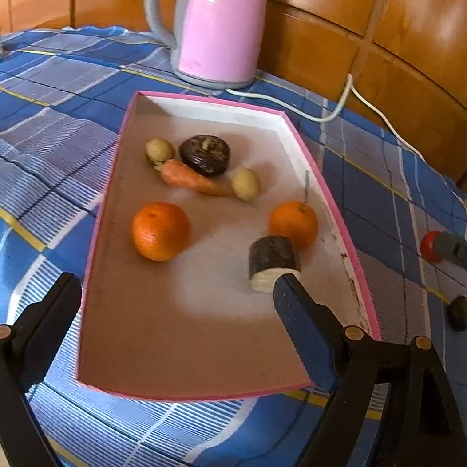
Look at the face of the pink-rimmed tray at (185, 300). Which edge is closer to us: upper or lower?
Lower.
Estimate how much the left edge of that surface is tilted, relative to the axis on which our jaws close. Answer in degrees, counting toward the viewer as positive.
6
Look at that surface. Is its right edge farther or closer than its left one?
Farther.
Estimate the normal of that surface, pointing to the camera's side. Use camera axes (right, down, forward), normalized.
[0.28, -0.58, -0.77]
